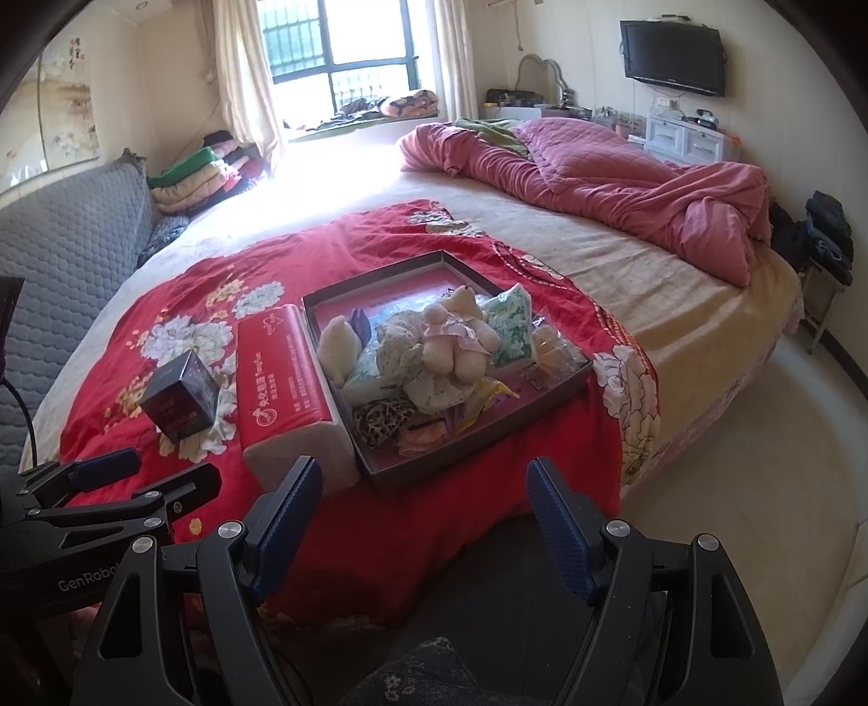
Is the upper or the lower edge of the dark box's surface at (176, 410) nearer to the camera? upper
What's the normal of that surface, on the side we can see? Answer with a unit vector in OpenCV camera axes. [0.39, 0.48, -0.79]
